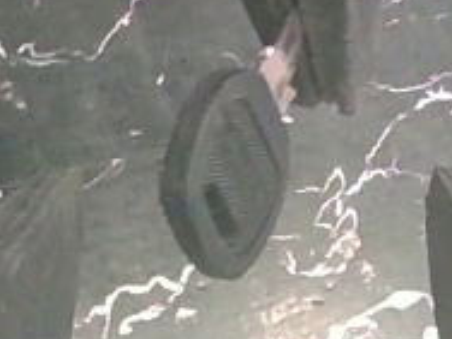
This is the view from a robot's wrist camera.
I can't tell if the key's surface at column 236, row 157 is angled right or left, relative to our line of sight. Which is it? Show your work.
Normal (right, down, forward): (0.81, 0.04, -0.59)
Result: Right.
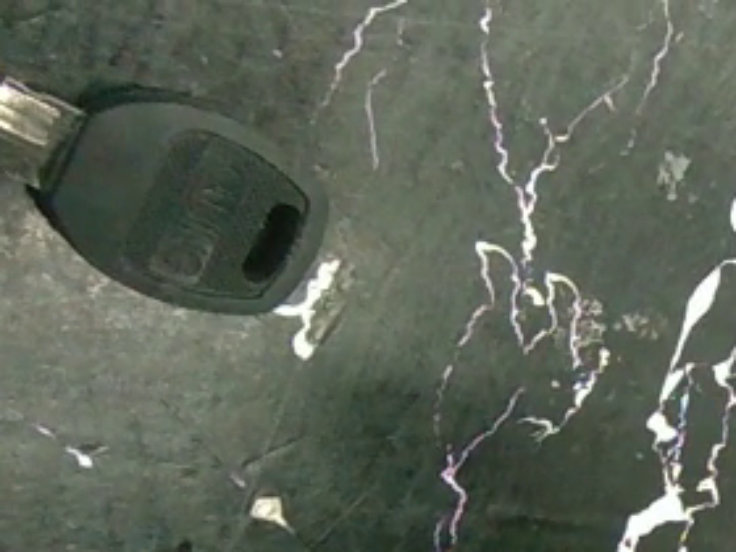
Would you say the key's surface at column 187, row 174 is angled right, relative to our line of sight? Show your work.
Normal (right, down, forward): (0.29, 0.34, -0.90)
Result: Yep.
